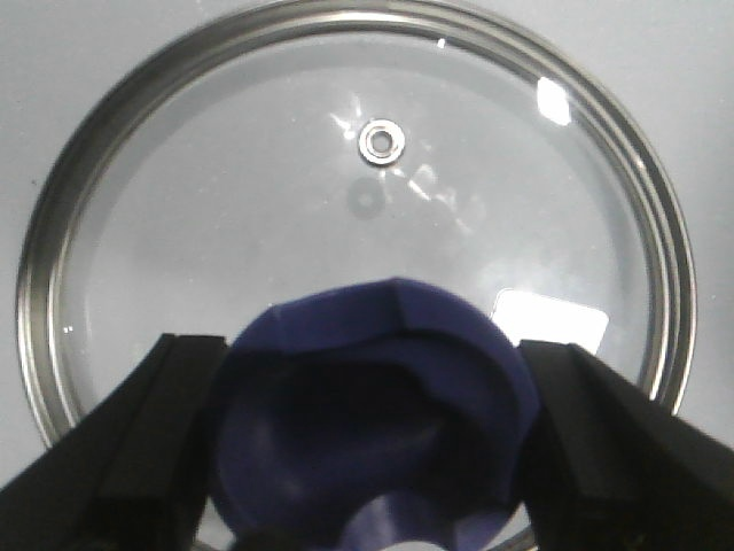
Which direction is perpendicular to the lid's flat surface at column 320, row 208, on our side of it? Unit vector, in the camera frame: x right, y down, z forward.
[0.04, 0.28, -0.96]
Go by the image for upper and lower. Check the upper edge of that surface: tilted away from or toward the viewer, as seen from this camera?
toward
